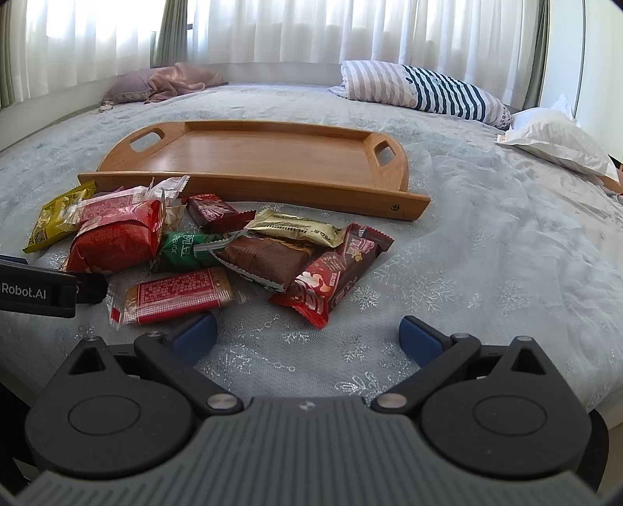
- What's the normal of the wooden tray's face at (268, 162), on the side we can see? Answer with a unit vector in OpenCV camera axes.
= [0.07, -0.80, -0.60]
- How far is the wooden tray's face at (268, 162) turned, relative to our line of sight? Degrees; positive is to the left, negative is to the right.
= -1
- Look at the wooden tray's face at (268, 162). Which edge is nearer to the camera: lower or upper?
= lower
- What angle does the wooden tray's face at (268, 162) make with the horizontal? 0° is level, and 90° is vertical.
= 1°
